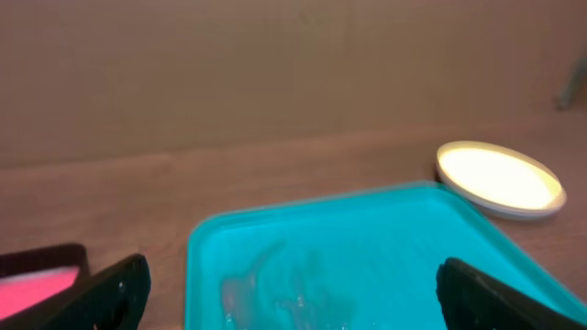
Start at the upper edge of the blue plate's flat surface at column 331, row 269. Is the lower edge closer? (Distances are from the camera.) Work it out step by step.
Normal (right, down, forward): (0.03, -0.84, -0.55)
Result: Yes.

